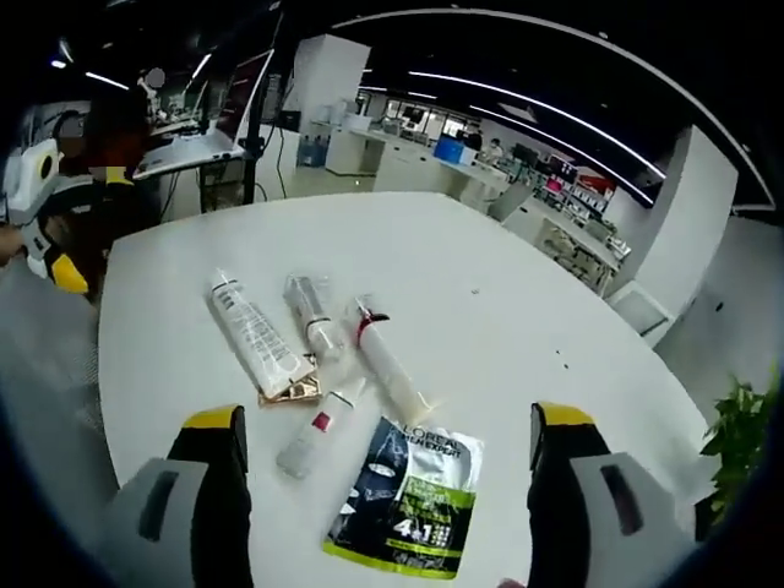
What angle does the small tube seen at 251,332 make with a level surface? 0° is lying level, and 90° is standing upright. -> 8°
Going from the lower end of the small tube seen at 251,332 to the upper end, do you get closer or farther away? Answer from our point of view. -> Farther away
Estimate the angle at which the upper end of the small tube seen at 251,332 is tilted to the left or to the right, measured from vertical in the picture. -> To the left by 33°
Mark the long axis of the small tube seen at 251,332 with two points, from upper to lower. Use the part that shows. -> 216,272 and 291,388
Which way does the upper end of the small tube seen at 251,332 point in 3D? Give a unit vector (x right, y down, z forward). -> (-0.71, -0.65, 0.28)
